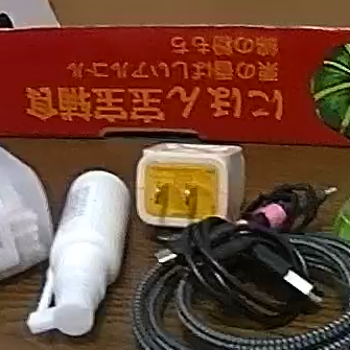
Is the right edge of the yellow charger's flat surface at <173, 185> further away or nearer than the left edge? nearer
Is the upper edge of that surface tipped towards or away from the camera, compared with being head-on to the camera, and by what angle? 7° towards the camera
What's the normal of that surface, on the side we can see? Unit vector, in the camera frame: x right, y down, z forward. (-0.23, 0.11, -0.97)
